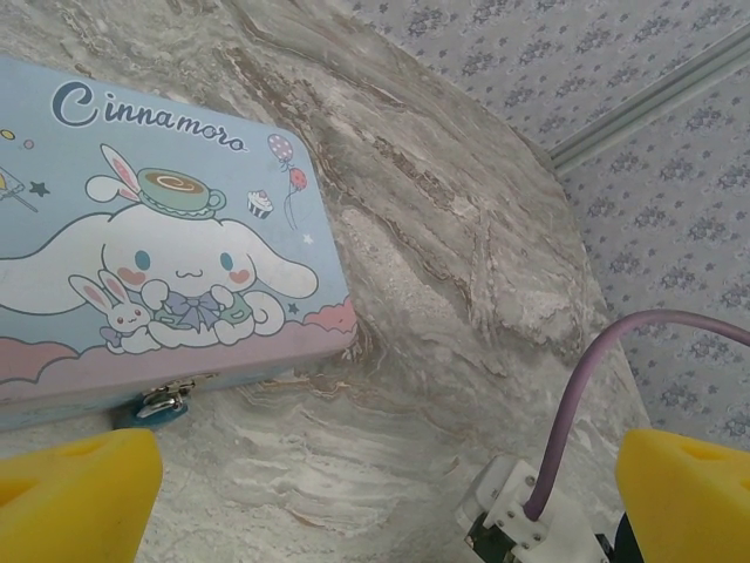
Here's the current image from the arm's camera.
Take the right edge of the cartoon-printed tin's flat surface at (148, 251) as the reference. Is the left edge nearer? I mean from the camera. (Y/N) Y
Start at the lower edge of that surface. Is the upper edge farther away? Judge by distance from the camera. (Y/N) Y
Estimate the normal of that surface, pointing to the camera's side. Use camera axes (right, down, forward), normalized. [0.66, -0.38, -0.65]
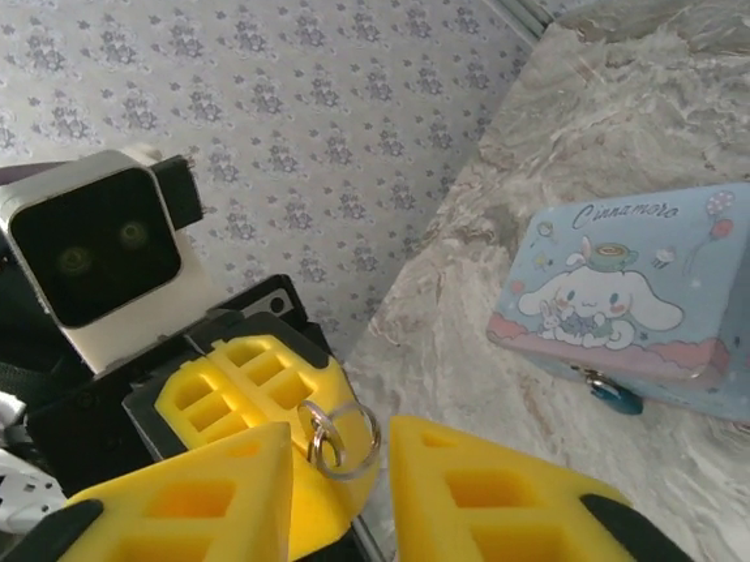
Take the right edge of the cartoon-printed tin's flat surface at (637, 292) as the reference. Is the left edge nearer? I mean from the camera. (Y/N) N
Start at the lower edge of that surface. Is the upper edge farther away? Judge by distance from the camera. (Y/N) Y
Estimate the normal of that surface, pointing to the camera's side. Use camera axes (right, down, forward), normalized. [-0.77, -0.46, -0.44]
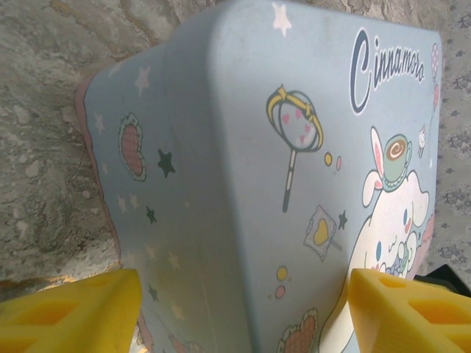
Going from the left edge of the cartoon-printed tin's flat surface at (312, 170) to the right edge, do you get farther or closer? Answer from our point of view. farther
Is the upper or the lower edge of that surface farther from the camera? lower
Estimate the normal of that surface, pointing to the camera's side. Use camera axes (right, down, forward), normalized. [0.70, 0.09, -0.71]
